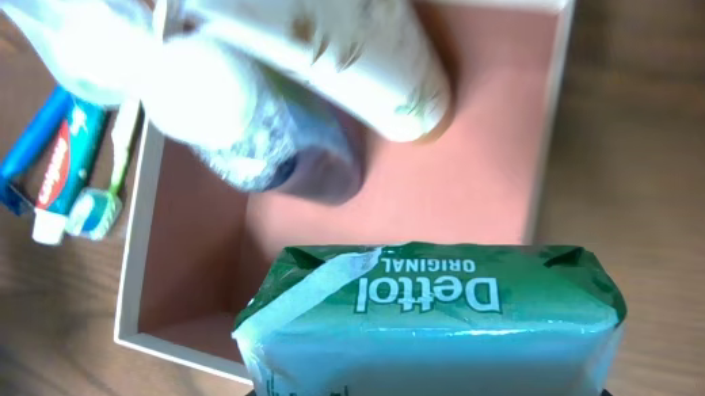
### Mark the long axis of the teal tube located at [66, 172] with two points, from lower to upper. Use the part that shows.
[41, 242] and [91, 104]

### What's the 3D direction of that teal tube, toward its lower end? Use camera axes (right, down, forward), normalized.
(-0.35, 0.94, -0.03)

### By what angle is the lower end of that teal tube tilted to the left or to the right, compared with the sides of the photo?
20° left.

